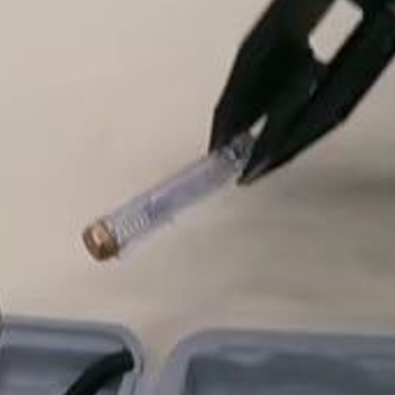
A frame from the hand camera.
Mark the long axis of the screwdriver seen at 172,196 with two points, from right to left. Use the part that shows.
256,143 and 87,249
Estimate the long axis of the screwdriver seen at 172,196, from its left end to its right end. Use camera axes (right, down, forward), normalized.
(0.84, -0.53, 0.09)
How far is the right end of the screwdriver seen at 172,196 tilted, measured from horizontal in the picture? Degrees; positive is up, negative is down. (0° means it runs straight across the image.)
32
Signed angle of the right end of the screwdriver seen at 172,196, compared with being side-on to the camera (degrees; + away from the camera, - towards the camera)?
4
